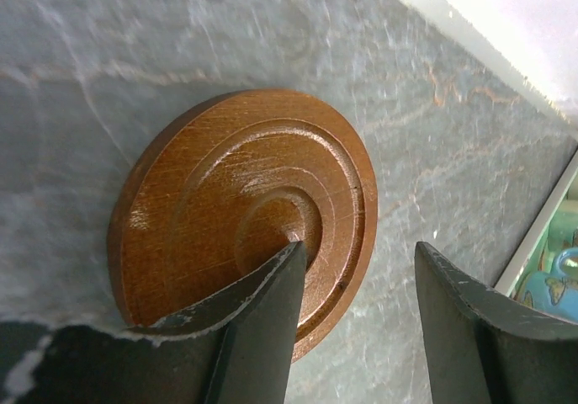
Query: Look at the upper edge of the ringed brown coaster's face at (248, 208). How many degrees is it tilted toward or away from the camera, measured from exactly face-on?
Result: 16° toward the camera
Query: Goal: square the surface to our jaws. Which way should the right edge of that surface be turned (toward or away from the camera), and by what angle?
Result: turn it 46° toward the camera
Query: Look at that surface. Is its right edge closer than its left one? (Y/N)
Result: N
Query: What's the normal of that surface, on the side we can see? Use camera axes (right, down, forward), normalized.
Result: x=0.58, y=0.23, z=-0.78
